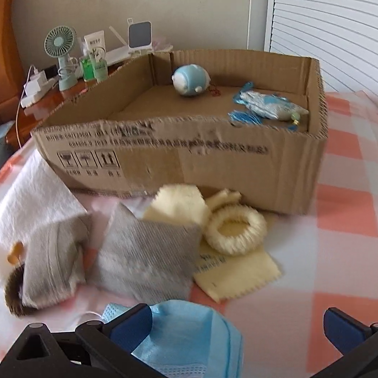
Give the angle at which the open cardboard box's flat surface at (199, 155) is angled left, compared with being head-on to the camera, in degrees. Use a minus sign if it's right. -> 20
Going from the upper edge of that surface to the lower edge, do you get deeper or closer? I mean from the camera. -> deeper
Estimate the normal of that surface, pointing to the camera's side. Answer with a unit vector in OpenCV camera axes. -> x=-0.30, y=0.67, z=-0.68
